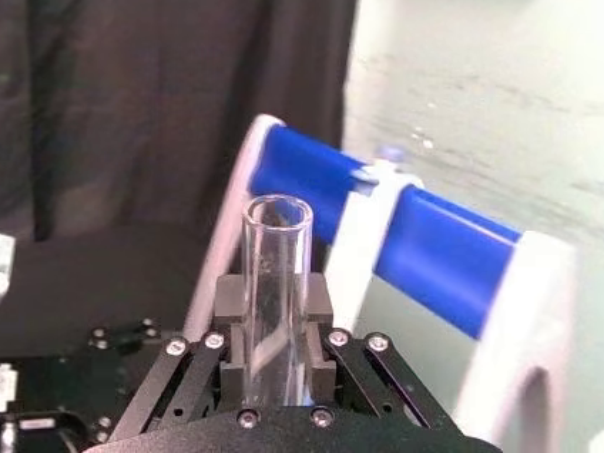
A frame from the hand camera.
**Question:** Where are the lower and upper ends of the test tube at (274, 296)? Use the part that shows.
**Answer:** (274, 407) and (273, 195)

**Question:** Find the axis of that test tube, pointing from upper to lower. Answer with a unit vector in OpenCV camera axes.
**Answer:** (-0.01, 0.93, 0.36)

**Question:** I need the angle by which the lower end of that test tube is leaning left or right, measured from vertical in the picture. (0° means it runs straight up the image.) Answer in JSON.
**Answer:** {"direction": "none", "degrees": 0}

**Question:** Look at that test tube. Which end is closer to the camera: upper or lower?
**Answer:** Upper.

